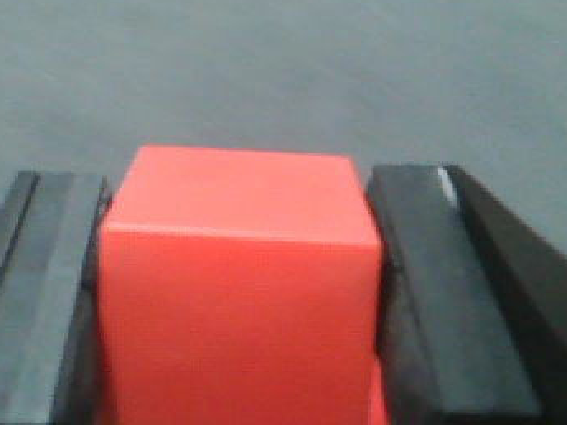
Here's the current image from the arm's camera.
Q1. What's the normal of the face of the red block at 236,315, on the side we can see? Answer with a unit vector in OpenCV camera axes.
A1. x=0.06, y=0.40, z=-0.92

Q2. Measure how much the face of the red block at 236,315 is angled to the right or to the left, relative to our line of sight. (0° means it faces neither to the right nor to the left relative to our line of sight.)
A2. 0 degrees.

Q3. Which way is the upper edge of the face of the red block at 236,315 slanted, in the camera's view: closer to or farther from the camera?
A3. Closer to the camera.

